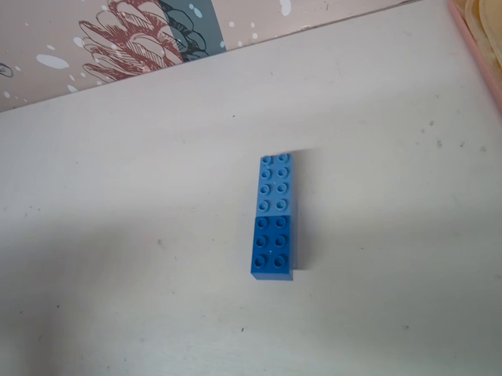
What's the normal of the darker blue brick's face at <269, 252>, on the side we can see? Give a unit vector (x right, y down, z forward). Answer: x=-0.27, y=-0.34, z=-0.90
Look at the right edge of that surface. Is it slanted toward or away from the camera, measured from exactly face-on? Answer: toward
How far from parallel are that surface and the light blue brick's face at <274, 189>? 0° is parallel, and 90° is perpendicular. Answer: 6°
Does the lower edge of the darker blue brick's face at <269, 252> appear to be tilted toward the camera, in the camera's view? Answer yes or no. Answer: yes
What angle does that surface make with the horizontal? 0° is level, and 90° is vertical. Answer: 5°
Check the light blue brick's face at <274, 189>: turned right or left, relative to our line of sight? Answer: left
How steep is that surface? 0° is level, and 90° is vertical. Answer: 3°
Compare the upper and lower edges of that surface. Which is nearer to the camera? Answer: lower
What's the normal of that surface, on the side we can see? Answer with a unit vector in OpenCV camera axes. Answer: x=-0.24, y=-0.44, z=-0.87
